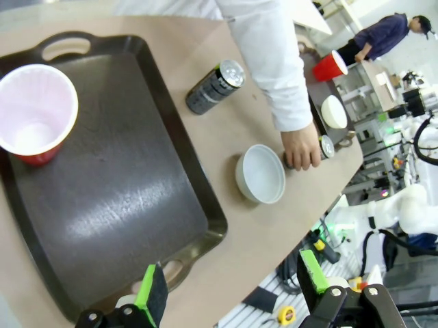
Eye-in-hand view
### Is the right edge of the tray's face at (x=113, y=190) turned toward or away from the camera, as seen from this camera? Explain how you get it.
Normal (right, down, forward): [0.60, -0.26, -0.75]
Result: Away

